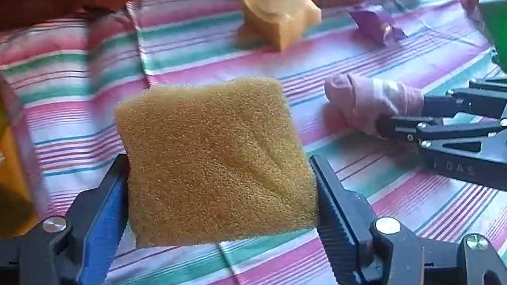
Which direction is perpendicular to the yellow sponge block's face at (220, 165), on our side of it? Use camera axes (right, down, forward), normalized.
(0.14, -0.30, -0.94)
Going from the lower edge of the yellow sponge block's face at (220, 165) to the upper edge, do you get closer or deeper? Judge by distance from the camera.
Deeper.
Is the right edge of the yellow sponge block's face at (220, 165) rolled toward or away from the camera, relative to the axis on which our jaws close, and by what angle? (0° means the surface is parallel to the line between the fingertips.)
2° away.
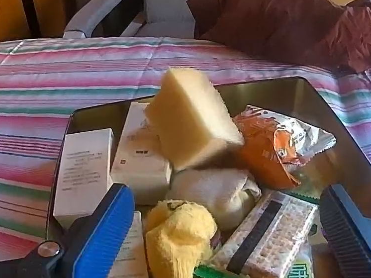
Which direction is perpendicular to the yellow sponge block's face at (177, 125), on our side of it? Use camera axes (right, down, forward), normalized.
(-0.61, 0.25, -0.75)
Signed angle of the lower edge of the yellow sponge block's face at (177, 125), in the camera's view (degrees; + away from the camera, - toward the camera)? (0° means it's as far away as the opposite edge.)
16
